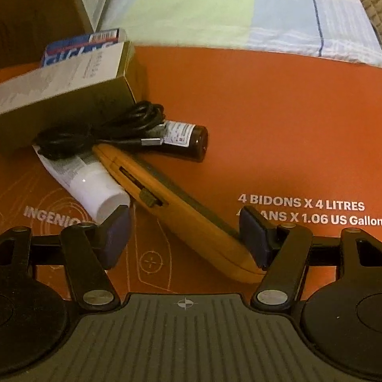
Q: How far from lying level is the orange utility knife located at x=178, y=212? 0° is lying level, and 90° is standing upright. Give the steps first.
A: Ends: right x=261, y=279; left x=98, y=140
Axis, left to right (right, down, forward): x=0.72, y=0.57, z=-0.40
Up: x=-0.07, y=-0.37, z=-0.92
Result: 6°
